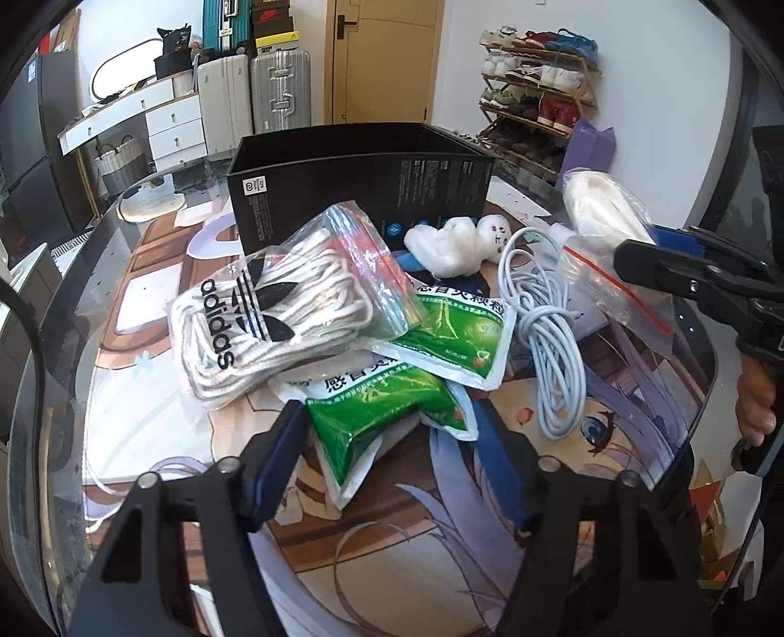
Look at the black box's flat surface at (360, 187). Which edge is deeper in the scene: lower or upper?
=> the lower edge
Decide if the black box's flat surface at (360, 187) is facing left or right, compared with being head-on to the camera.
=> right
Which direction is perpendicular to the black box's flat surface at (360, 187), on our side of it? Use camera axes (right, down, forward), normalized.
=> [0.36, 0.70, -0.62]
